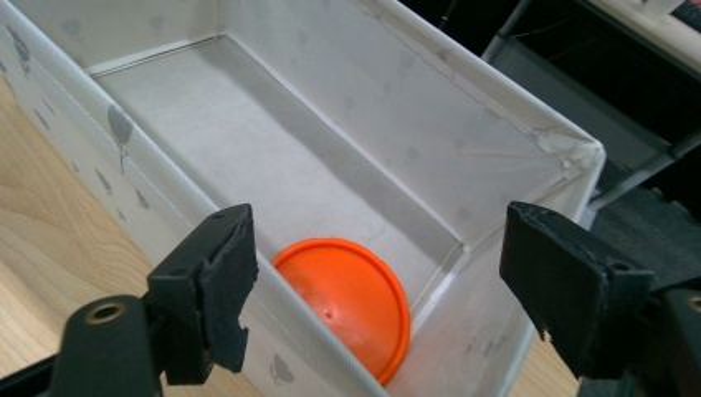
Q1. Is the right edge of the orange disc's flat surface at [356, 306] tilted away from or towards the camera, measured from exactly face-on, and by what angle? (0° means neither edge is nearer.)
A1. away by 12°

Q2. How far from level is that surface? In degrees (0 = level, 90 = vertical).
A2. 5°

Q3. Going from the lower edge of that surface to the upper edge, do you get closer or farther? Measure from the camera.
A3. farther

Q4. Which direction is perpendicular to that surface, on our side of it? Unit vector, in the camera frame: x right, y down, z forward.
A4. (0.19, -0.54, -0.82)

